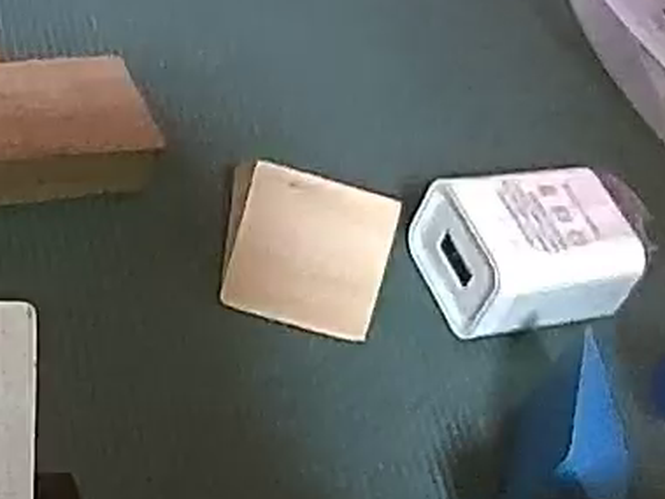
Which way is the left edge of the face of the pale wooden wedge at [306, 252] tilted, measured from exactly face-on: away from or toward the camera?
Toward
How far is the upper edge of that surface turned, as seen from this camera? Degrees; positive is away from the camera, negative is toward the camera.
-5
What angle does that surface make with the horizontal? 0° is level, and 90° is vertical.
47°
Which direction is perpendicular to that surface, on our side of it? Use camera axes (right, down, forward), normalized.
[0.26, 0.07, -0.96]
